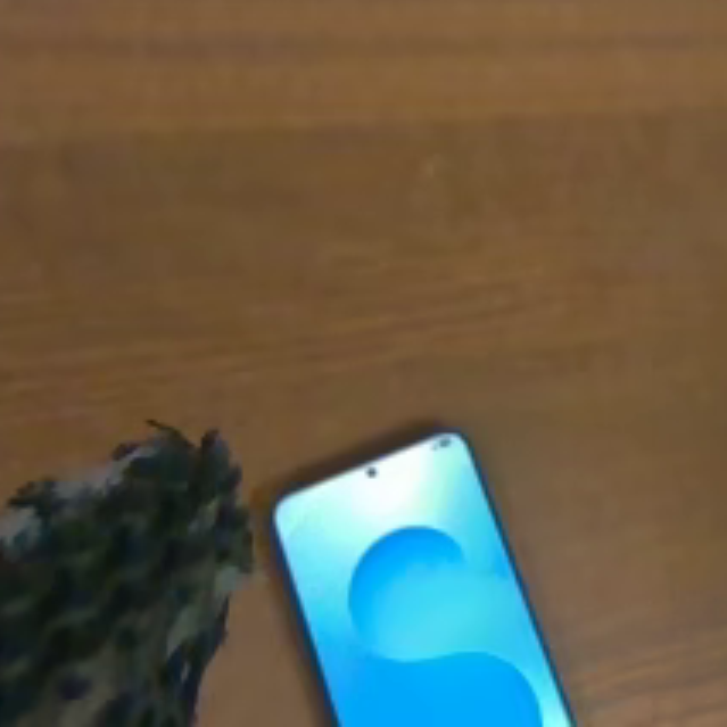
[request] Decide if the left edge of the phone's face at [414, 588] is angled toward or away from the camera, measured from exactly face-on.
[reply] toward
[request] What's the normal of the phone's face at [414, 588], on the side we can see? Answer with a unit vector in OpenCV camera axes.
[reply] x=0.13, y=-0.21, z=-0.97
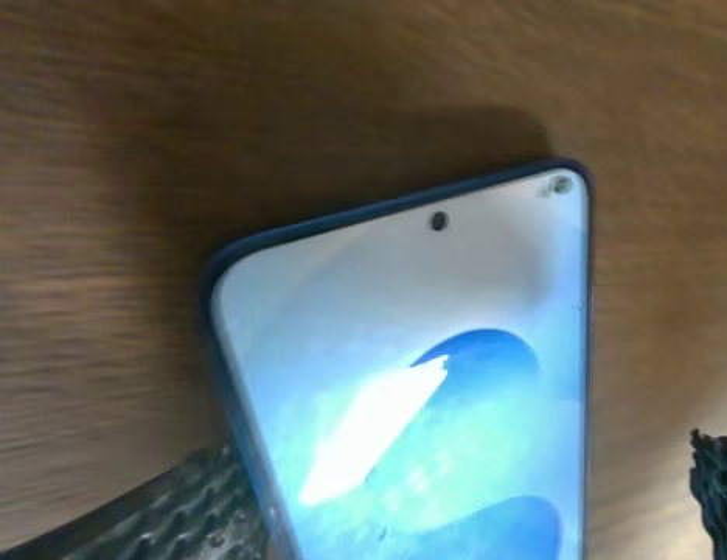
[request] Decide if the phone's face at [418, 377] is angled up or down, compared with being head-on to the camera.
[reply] down
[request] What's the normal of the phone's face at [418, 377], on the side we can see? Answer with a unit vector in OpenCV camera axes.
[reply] x=0.29, y=0.27, z=-0.92
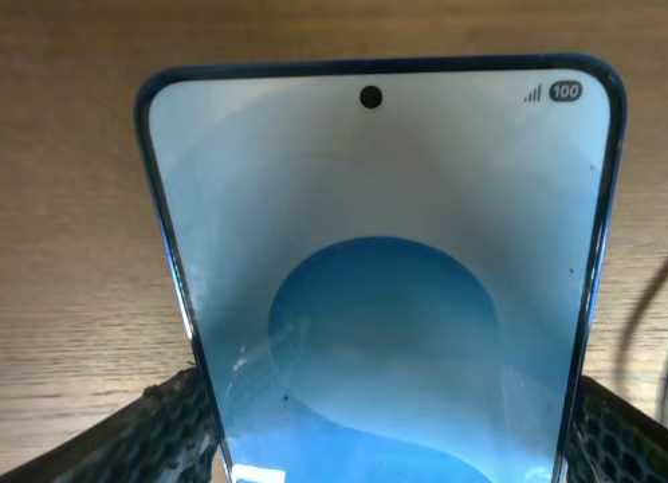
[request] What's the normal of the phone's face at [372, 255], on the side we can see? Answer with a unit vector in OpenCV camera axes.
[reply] x=-0.18, y=0.37, z=-0.91
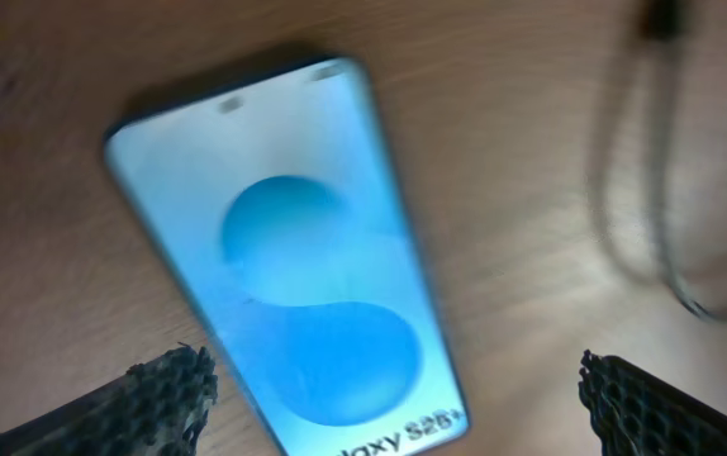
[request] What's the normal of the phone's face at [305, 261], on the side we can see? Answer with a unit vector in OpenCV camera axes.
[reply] x=0.13, y=0.34, z=-0.93
